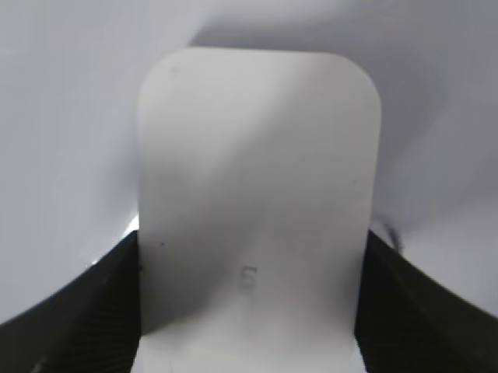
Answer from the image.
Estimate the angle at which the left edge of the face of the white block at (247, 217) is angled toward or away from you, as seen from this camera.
4° away
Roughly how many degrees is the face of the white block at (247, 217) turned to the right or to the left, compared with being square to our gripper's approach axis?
5° left
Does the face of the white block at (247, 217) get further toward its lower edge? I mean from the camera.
yes
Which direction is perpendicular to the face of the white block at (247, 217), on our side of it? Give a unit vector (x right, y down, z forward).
[-0.06, 0.24, -0.97]
